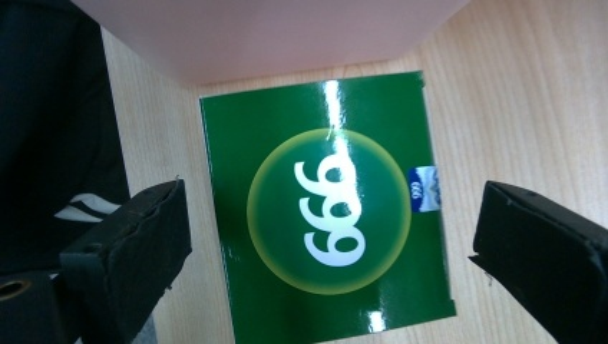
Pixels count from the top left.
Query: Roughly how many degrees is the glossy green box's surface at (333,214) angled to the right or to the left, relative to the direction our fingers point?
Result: right by 3 degrees
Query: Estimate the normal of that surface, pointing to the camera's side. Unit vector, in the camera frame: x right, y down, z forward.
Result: [0.06, -0.01, -1.00]
